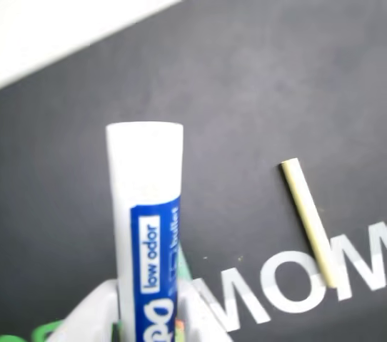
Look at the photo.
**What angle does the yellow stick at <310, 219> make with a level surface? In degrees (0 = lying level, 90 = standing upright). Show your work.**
Ends: upper <288, 160>; lower <335, 287>
Axis, lower to upper (right, down, forward): (-0.36, -0.93, -0.06)
Up: (0.00, 0.06, -1.00)
Result: 0 degrees

